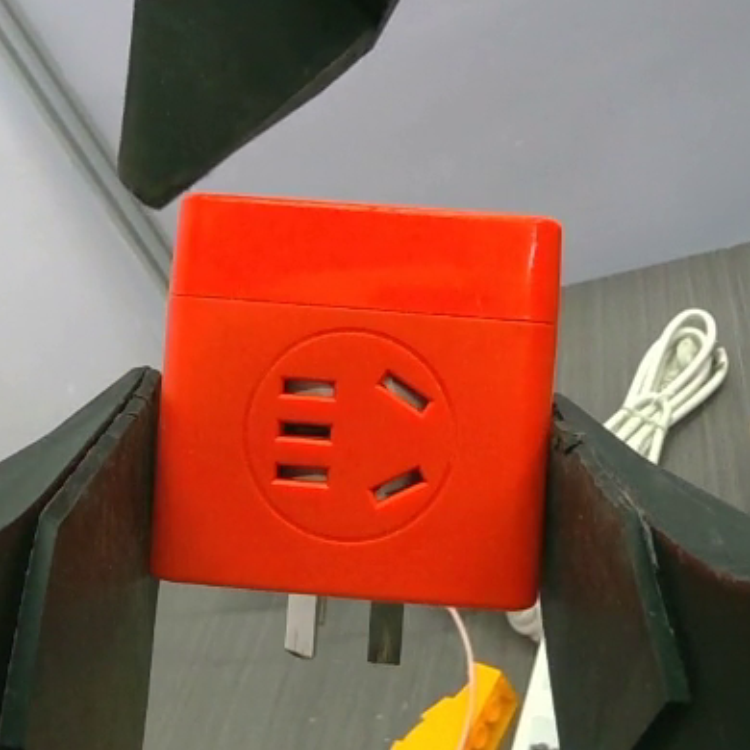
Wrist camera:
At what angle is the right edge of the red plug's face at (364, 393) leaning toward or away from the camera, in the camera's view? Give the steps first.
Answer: Normal (right, down, forward): [-0.04, 0.03, -1.00]
Result: toward the camera by 3°
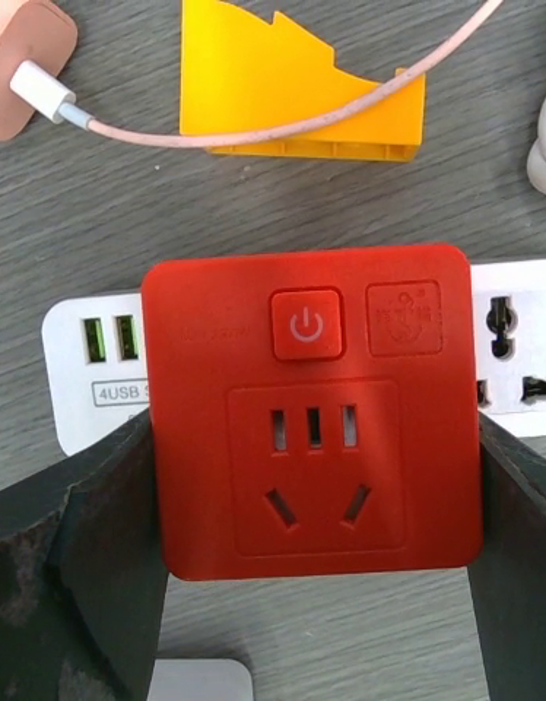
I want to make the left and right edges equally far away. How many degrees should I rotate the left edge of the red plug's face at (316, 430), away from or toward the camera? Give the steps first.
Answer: Normal (right, down, forward): [-0.12, 0.07, -0.99]
Result: turn it toward the camera by 3°
